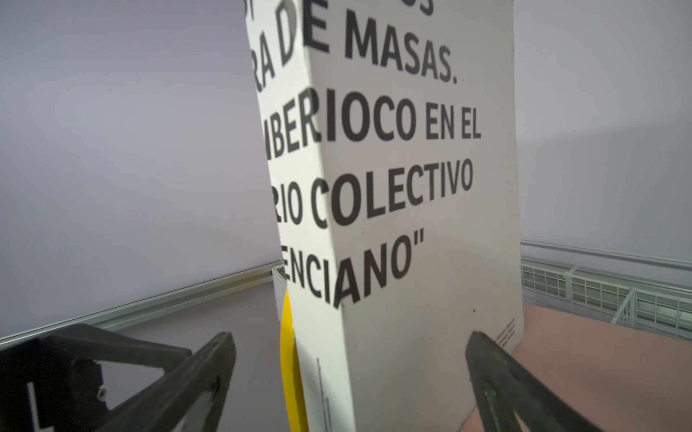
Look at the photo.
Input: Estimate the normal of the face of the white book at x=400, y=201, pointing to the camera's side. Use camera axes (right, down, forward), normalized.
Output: (0.60, 0.05, -0.80)
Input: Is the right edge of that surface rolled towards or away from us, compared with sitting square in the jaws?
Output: Away from us
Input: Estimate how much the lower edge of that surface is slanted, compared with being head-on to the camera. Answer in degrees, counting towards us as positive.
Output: -1
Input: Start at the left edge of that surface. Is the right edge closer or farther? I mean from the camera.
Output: Farther
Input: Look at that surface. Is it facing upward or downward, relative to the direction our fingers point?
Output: Upward
